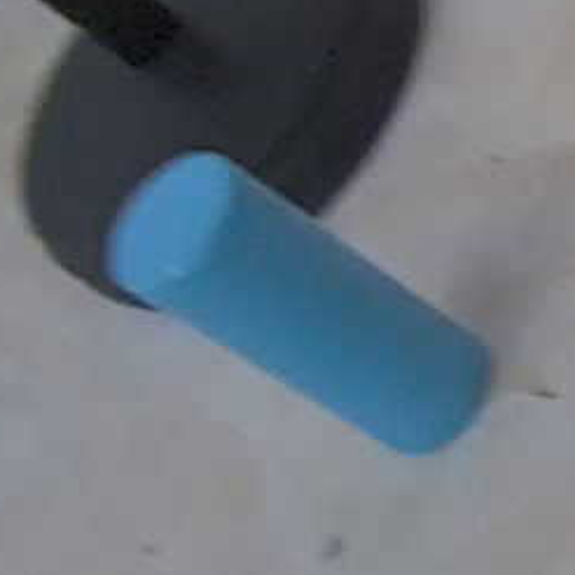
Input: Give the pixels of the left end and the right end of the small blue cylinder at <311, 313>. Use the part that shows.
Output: <130, 196> and <471, 416>
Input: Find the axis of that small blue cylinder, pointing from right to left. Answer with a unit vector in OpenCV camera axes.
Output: [-0.77, -0.52, -0.38]
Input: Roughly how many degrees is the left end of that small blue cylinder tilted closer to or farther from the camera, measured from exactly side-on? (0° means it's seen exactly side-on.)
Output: 23° closer to the camera.
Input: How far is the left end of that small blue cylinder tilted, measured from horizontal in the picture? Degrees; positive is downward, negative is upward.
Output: -33
